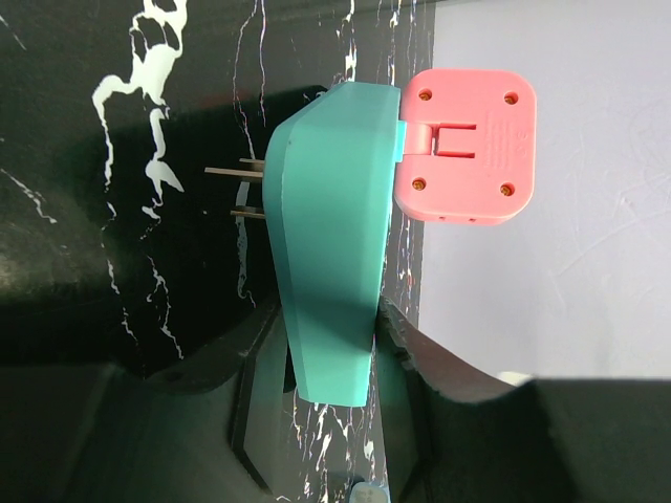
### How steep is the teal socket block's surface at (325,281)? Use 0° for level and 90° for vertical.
78 degrees

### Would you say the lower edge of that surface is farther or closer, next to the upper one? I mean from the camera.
farther

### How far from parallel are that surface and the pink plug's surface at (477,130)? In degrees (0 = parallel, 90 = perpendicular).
52 degrees

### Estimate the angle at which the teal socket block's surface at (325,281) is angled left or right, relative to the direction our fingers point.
left by 7 degrees

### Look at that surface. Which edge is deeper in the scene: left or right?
left

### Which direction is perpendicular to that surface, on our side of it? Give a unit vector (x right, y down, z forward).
(-0.12, 0.69, -0.71)

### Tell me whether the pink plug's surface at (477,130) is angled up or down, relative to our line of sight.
up

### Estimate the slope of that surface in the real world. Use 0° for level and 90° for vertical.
77 degrees

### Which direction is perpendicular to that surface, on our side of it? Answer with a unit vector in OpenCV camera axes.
(-0.15, -0.15, -0.98)

